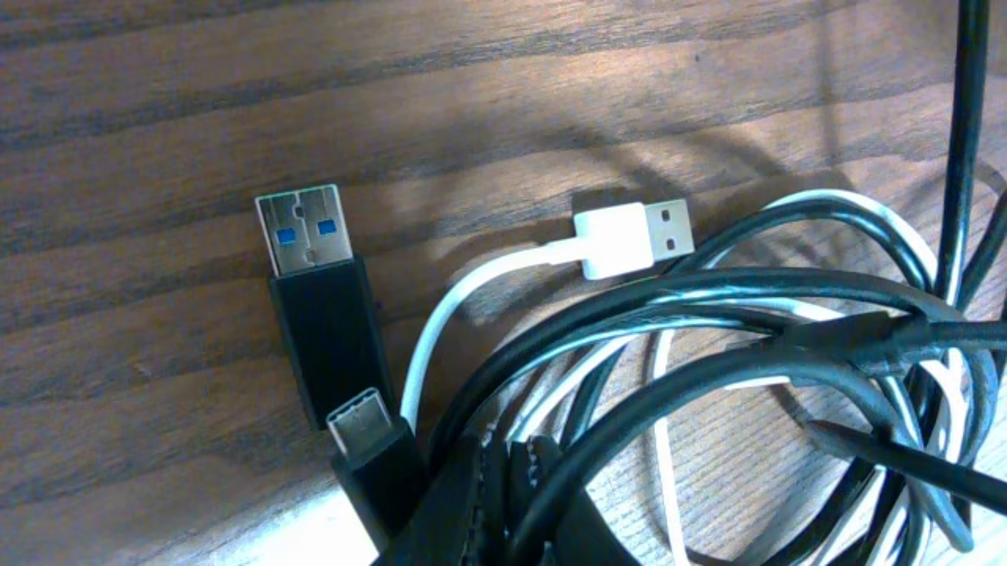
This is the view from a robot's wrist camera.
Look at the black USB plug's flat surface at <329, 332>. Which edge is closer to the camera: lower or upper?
the upper edge

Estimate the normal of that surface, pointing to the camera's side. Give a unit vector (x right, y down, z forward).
[0.41, 0.09, -0.91]

